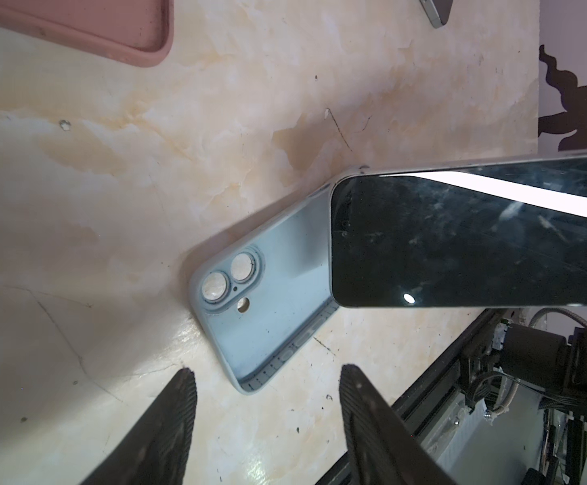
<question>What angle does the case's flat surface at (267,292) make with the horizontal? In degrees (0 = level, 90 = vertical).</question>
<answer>1°</answer>
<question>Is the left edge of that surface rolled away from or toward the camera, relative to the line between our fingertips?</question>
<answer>toward</answer>
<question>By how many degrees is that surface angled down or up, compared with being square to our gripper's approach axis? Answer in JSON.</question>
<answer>{"direction": "up", "degrees": 22}</answer>
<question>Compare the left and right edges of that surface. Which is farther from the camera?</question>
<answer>the right edge</answer>
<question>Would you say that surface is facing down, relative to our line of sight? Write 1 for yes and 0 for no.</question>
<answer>1</answer>
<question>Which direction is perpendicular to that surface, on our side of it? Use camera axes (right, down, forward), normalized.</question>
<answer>[0.65, 0.09, -0.76]</answer>
